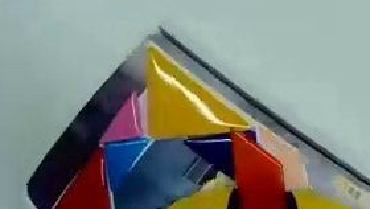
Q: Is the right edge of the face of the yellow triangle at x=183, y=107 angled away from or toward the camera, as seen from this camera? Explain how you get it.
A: Normal (right, down, forward): [-0.29, -0.29, -0.91]
Result: toward the camera
